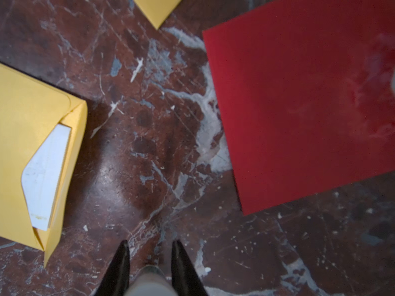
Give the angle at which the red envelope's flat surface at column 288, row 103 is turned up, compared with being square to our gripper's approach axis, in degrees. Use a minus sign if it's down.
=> 7
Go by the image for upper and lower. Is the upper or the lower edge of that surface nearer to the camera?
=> upper
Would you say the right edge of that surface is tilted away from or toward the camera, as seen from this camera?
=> away
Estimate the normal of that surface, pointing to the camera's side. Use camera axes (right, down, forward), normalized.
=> x=0.22, y=0.31, z=-0.92
